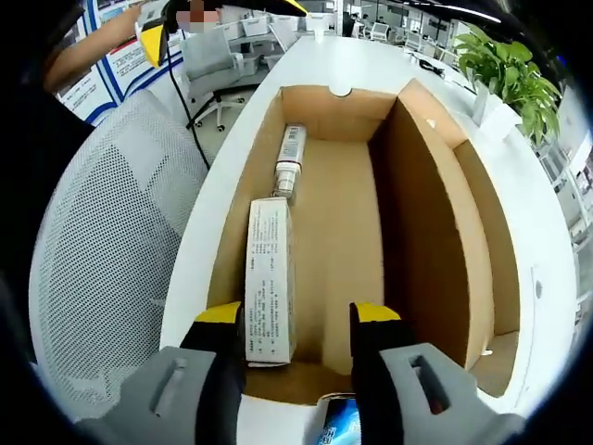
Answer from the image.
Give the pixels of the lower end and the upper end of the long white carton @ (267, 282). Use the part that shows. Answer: (271, 366) and (268, 197)
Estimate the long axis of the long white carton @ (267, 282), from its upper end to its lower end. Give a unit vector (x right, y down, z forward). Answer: x=0.05, y=0.88, z=-0.46
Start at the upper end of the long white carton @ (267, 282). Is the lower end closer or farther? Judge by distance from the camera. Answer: closer
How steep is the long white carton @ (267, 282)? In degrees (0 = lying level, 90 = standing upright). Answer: 1 degree
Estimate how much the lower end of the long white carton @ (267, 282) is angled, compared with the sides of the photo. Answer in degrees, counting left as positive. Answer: -1
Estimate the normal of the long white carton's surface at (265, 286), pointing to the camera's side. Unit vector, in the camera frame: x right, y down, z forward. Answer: x=-0.05, y=-0.46, z=-0.89
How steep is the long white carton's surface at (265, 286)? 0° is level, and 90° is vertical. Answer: 1 degree
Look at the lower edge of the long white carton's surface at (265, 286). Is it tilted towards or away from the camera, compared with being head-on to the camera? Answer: towards
